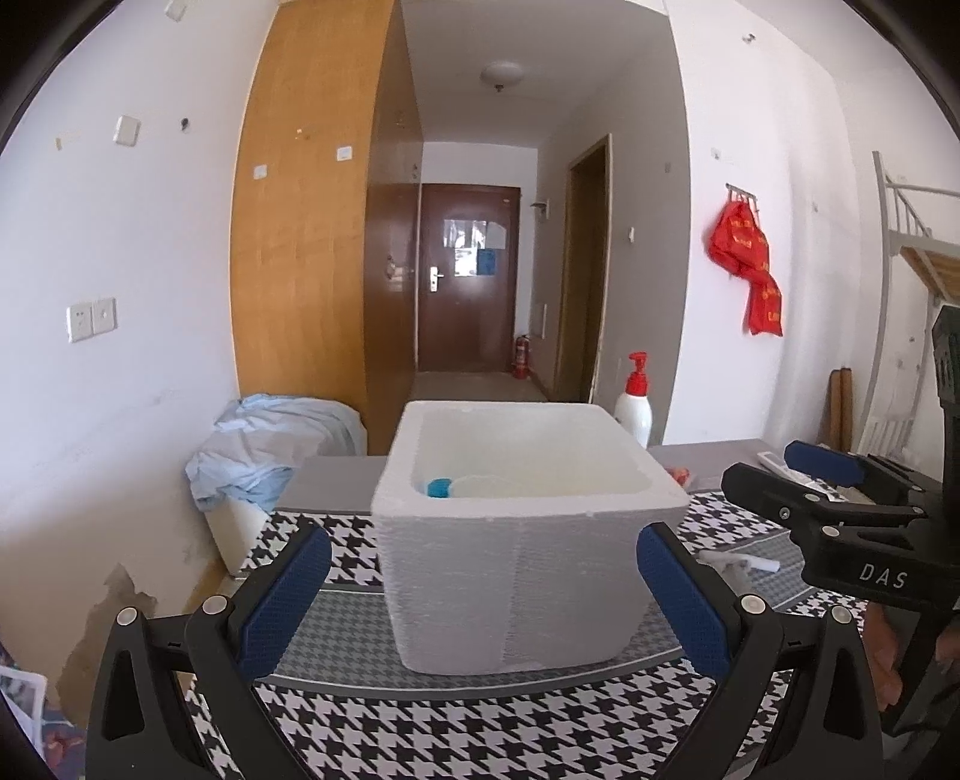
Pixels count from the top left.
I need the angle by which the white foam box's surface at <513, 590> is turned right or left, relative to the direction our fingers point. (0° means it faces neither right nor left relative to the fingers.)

4 degrees right.

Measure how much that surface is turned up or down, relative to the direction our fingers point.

6 degrees down.

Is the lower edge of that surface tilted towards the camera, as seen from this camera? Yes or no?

No.

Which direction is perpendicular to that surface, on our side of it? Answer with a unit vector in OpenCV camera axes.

x=0.07, y=0.29, z=-0.95

